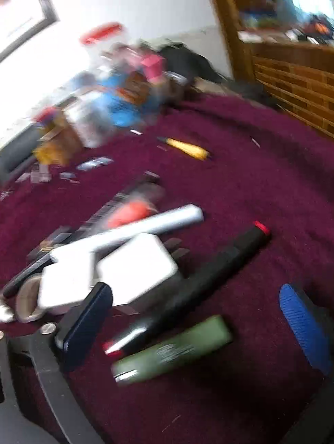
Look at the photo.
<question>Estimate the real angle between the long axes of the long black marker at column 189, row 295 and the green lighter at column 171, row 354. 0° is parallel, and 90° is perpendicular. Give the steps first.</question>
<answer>Ends: right column 264, row 225; left column 109, row 357
Axis, left to right (right, down, forward): x=0.77, y=-0.62, z=0.13
Other ends: right column 227, row 326; left column 113, row 376
Other axis, left to right: x=0.88, y=-0.48, z=-0.01
Result: 13 degrees.</answer>
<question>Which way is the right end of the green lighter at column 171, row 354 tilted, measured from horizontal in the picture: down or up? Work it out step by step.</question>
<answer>Ends: right column 227, row 326; left column 113, row 376
Result: Up.</answer>
